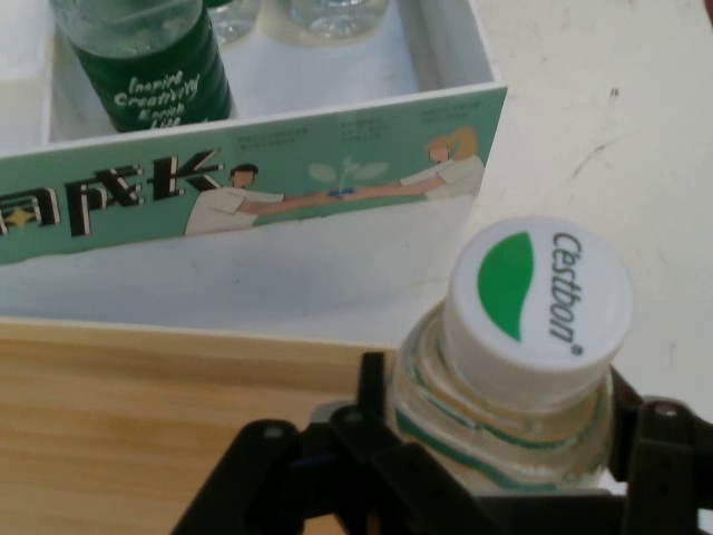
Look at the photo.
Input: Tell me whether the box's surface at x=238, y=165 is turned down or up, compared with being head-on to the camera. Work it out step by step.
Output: Normal (right, down, forward): (0.16, 0.87, -0.46)
Result: Down.
